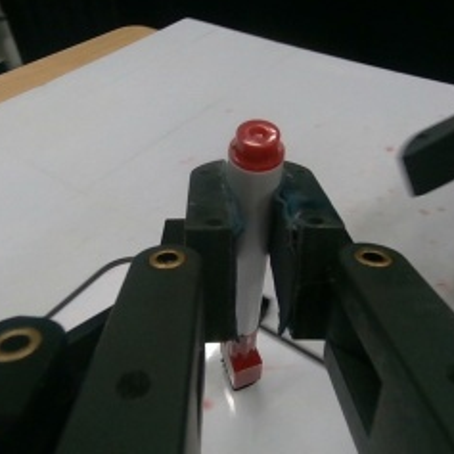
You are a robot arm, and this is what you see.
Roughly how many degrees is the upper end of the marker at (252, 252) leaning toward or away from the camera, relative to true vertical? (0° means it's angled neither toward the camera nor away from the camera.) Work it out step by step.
Ends: upper (261, 121); lower (242, 388)
Axis, lower to upper (right, down, forward): x=0.02, y=-0.81, z=-0.58
Up: x=-0.01, y=-0.72, z=-0.70
Result: 9 degrees away
